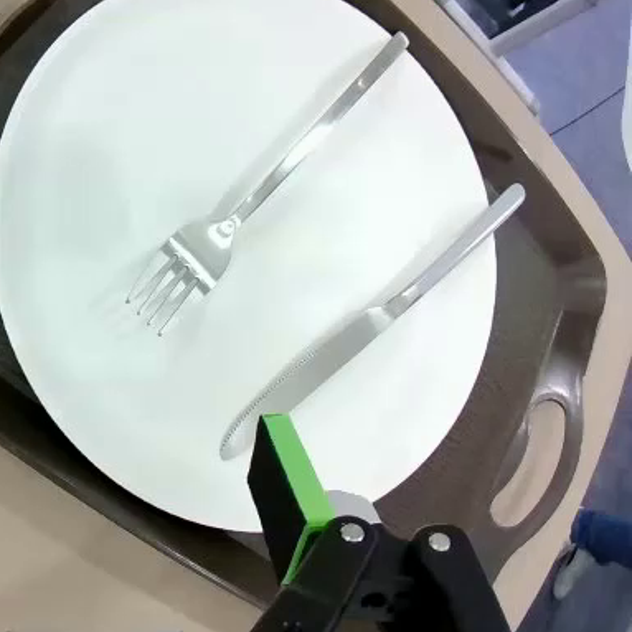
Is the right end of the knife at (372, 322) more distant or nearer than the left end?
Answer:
More distant.
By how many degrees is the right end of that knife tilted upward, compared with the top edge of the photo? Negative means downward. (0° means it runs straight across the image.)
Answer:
39
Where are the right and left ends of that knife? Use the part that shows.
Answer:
(523, 188) and (211, 443)
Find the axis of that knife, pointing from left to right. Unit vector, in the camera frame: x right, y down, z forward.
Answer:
x=0.75, y=-0.55, z=0.36
